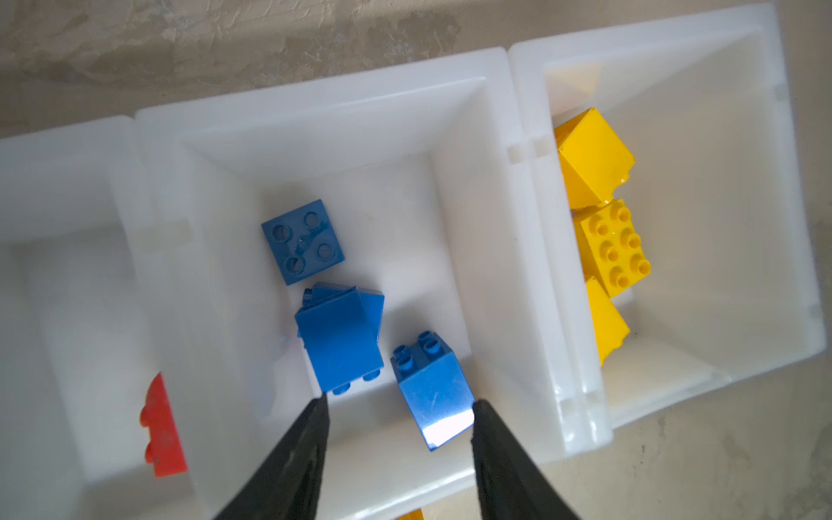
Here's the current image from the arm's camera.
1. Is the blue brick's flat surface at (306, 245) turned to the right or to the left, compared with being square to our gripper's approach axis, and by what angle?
to the right by 10 degrees
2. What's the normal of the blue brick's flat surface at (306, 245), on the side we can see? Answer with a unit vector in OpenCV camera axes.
(0.22, 0.09, -0.97)
